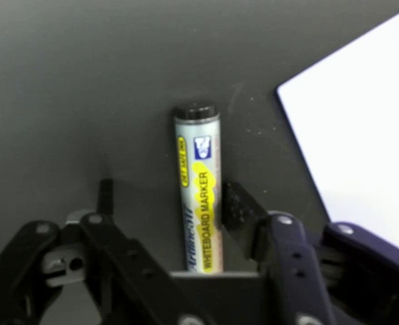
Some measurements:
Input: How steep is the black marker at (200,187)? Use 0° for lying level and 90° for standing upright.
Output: 0 deg
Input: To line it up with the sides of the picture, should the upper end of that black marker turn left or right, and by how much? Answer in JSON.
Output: {"turn": "right", "degrees": 2}
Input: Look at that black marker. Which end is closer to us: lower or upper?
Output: the upper end
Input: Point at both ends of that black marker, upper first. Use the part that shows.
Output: (196,104) and (203,274)
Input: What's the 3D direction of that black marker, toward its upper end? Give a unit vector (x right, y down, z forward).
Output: x=-0.04, y=-0.93, z=-0.37
